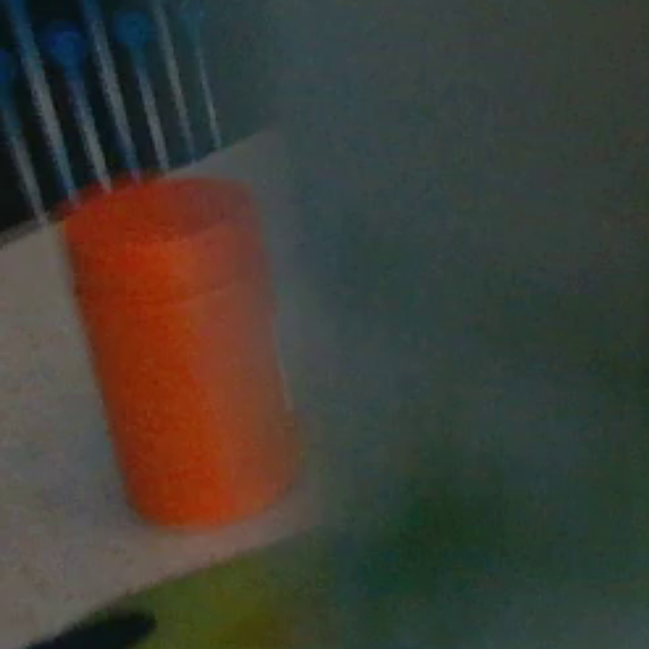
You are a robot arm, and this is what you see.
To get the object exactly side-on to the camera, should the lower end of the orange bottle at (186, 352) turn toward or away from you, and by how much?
turn it 29° toward me
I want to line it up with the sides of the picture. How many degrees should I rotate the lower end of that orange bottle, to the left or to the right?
turn it 12° to the left
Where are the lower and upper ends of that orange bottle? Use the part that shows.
(223, 528) and (150, 178)
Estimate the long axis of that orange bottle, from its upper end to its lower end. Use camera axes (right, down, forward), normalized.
[0.15, 0.87, 0.48]
